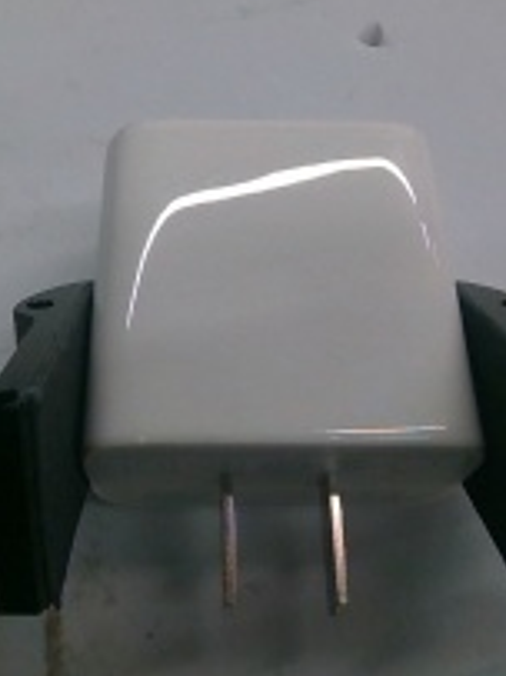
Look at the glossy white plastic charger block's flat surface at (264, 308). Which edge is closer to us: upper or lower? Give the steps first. Normal (right, down, forward): (0.07, -0.43, -0.90)
Result: lower
